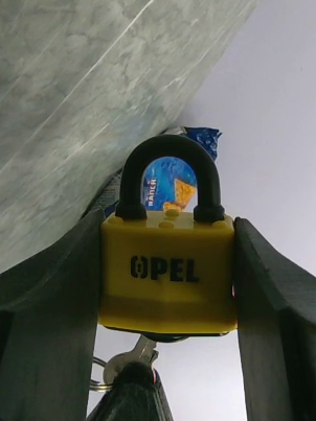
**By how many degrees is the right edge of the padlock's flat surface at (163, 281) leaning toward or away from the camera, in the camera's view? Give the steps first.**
Normal (right, down, forward): x=-0.09, y=0.15, z=-0.98
Result: 5 degrees toward

